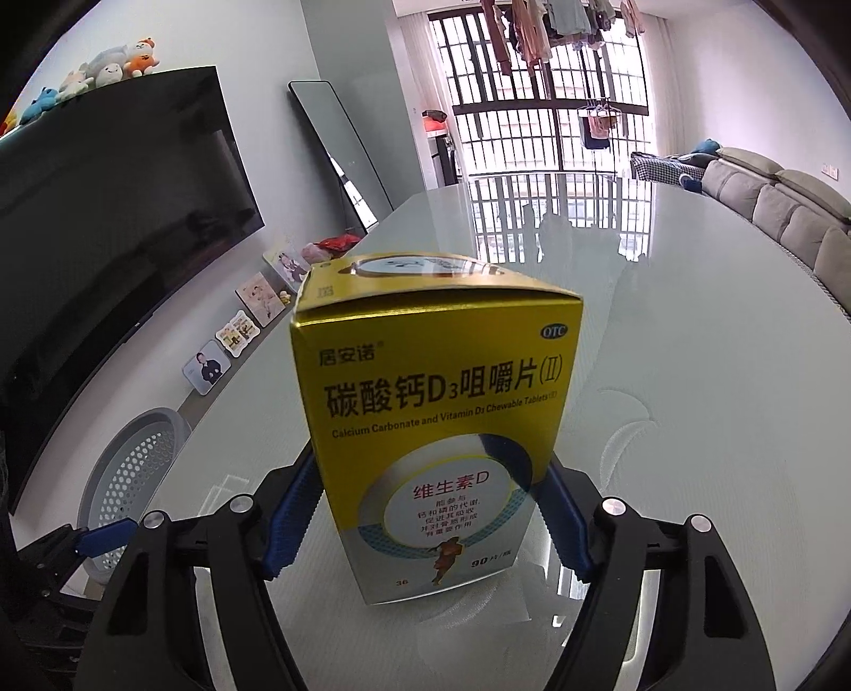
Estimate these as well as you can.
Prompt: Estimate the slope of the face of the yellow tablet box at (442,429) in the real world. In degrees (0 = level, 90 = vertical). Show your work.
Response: Normal (right, down, forward): [0.24, 0.37, -0.90]
Up: [-0.20, -0.78, -0.59]
Result: 79 degrees.

